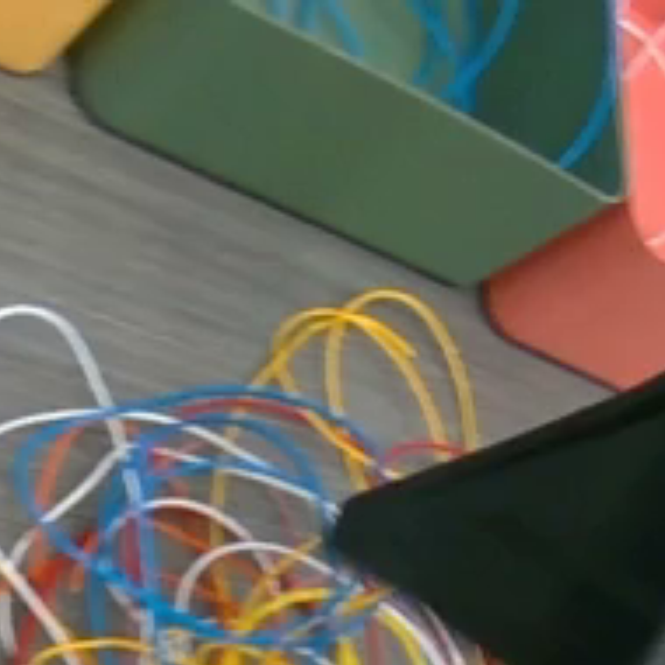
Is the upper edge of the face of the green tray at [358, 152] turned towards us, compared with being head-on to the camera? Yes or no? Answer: Yes.
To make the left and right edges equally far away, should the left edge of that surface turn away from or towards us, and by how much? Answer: Turn it away from us by 7 degrees.
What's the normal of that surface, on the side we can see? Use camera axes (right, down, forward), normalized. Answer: [0.06, 0.86, -0.51]
